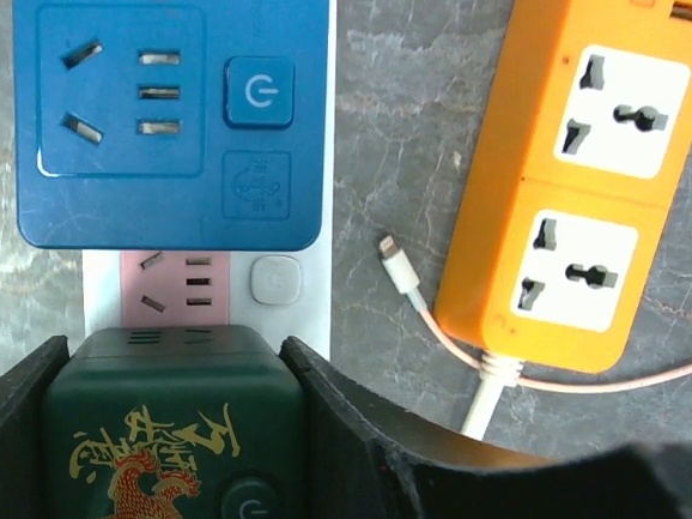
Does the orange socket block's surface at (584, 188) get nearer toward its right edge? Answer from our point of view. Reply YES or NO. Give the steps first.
Normal (right, down, forward): [0.31, 0.08, -0.95]
Result: NO
